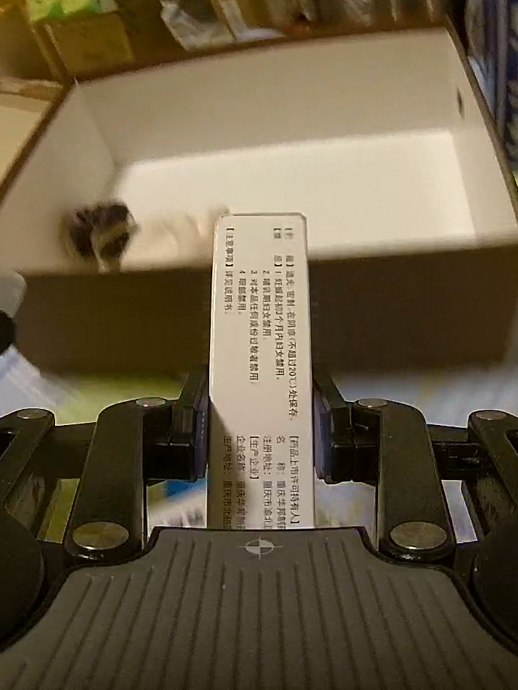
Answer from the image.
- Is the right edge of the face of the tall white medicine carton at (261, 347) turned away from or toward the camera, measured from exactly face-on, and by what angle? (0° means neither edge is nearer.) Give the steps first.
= Normal (right, down, forward): [0.00, -0.26, -0.96]
Result: 0 deg.
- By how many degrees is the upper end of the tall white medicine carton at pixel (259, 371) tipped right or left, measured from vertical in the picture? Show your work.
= Ends: upper (260, 212); lower (258, 529)
Result: 0 deg.
